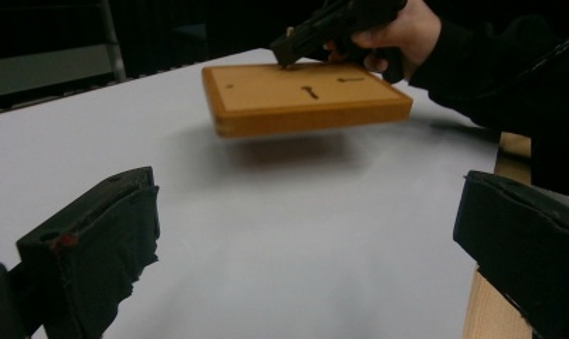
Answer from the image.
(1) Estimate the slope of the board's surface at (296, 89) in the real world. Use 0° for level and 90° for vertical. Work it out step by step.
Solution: Normal (right, down, forward): (0.04, -0.81, -0.59)
Up: (0.06, -0.83, -0.55)
Result: 2°
